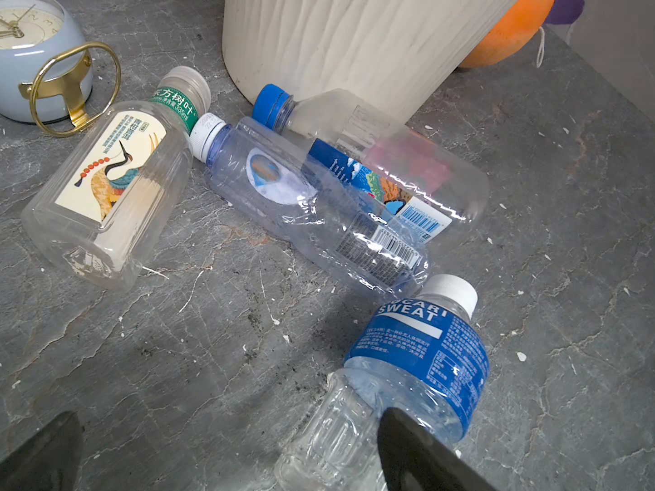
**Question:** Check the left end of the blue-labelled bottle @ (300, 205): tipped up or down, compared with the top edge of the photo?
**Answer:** up

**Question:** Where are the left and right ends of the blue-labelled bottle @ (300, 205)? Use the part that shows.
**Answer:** (195, 125) and (414, 292)

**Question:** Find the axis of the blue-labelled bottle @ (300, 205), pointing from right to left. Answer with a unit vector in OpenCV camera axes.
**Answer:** [-0.79, -0.60, -0.08]

